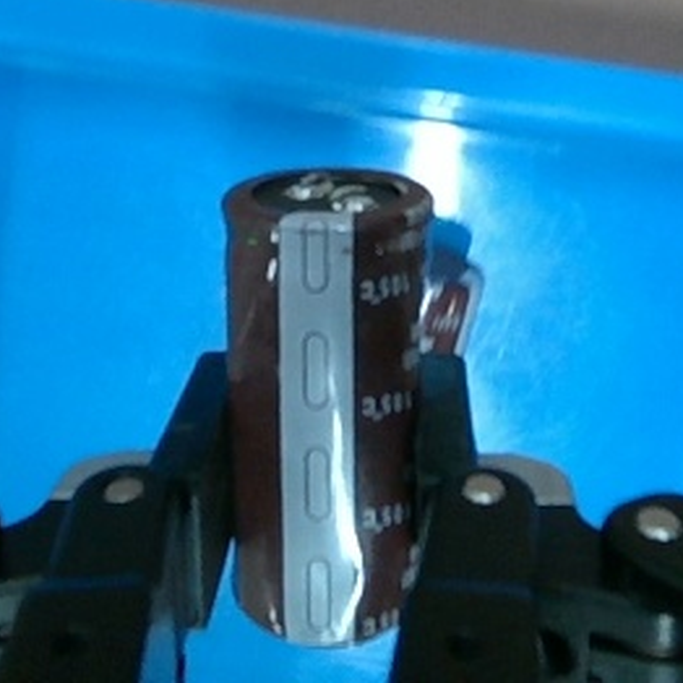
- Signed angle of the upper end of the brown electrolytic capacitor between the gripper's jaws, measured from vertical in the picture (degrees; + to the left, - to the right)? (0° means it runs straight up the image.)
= 1
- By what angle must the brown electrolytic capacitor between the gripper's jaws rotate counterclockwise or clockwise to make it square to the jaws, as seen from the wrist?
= 0°
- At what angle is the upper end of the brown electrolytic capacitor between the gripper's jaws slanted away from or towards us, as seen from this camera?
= towards by 23°
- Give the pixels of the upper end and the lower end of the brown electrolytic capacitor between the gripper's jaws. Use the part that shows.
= (x=314, y=169) and (x=325, y=645)
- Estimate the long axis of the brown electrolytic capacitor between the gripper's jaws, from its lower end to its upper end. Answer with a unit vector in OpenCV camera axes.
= (-0.03, -0.94, -0.33)
